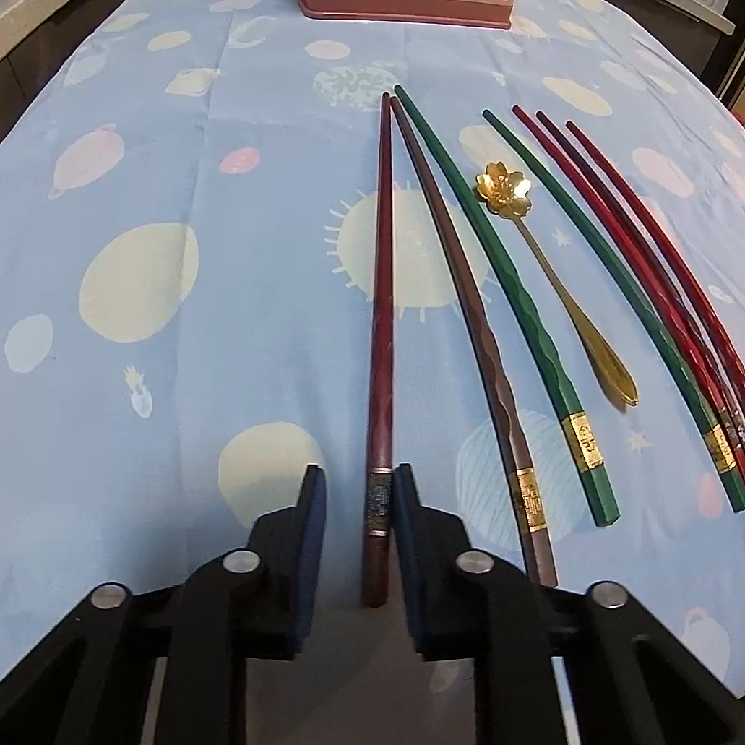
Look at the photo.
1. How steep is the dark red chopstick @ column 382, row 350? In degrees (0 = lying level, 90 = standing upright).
0 degrees
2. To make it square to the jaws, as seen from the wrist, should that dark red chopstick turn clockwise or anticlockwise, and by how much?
Turn it 3 degrees anticlockwise
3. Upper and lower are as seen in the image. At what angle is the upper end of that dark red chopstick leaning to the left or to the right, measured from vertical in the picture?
1 degree right
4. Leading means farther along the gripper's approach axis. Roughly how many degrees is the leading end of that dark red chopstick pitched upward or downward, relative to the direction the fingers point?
49 degrees up
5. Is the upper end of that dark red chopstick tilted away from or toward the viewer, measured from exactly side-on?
Away
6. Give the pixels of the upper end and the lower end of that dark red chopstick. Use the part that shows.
column 384, row 93 and column 373, row 606
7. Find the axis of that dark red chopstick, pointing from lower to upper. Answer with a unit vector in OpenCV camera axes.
[0.03, -0.91, 0.42]
